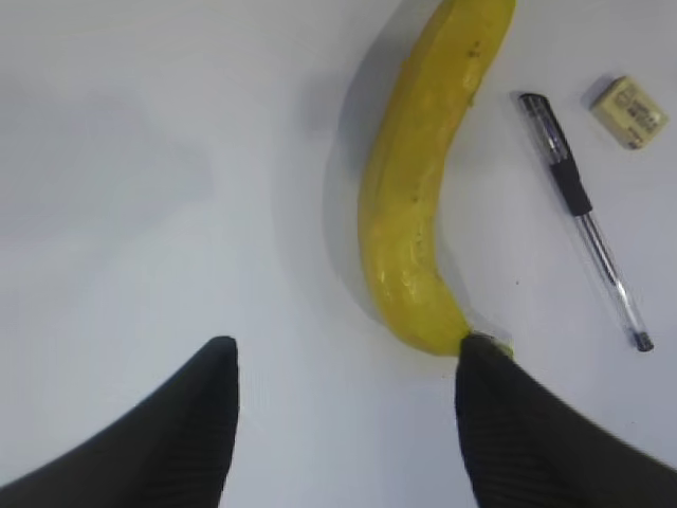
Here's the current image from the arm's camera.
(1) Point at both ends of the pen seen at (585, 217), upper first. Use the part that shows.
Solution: (527, 92) and (647, 351)
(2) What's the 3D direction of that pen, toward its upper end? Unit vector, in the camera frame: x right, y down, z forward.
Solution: x=-0.48, y=-0.85, z=-0.20
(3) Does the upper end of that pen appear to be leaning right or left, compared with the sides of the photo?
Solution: left
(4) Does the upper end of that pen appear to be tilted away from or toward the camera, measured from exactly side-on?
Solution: toward
